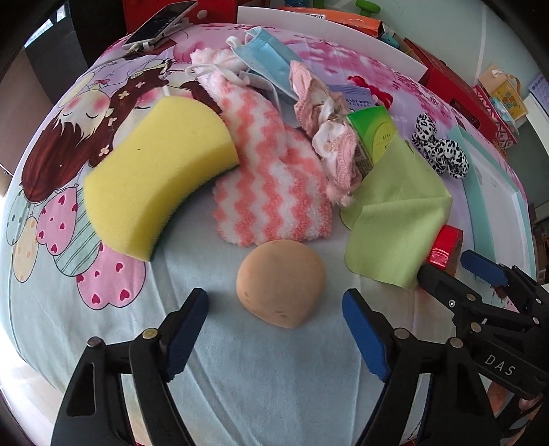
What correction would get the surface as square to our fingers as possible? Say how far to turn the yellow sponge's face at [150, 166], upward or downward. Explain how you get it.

Normal (right, down, forward): x=0.02, y=-0.25, z=-0.97
Fingers: x=-0.02, y=-0.20, z=0.98
Result: Turn it downward by 26 degrees

